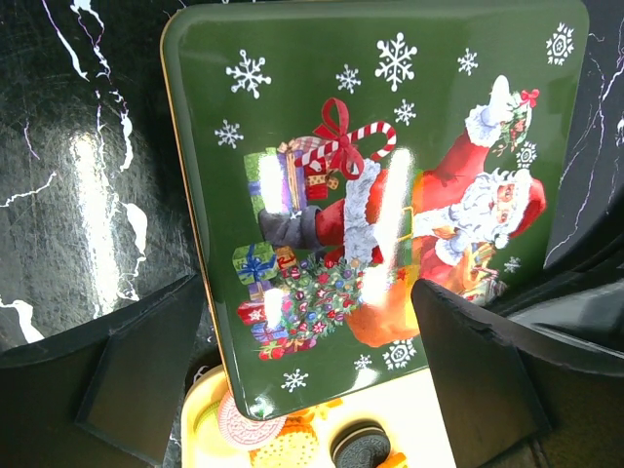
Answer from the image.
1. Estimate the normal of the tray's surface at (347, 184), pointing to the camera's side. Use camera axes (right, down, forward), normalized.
(0.35, 0.35, -0.87)
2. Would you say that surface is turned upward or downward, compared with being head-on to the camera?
Down.
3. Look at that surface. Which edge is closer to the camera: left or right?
Left.
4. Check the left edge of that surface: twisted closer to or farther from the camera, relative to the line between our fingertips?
Closer.
